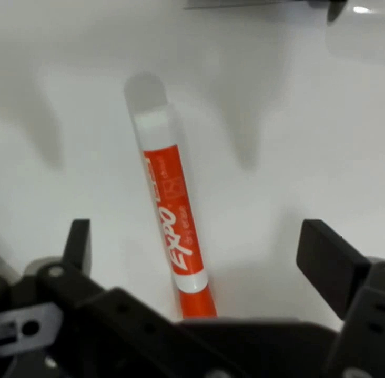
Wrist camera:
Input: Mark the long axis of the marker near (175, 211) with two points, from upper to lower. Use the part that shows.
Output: (152, 108) and (200, 319)
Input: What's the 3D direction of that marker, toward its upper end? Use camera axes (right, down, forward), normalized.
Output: x=-0.19, y=-0.93, z=-0.31
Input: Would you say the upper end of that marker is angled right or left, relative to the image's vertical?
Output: Left.
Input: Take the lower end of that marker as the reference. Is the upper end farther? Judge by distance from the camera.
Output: Nope.
